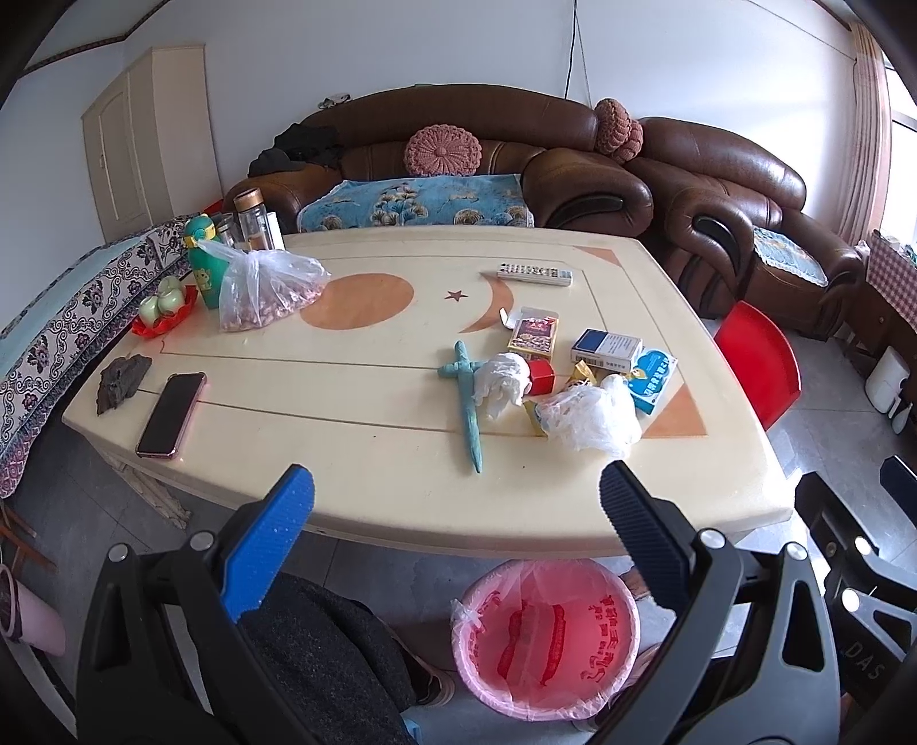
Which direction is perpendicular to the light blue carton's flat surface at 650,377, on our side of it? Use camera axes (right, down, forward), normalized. (-0.07, -0.73, -0.68)
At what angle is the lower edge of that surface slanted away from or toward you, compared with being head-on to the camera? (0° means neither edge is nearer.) Toward by 49 degrees
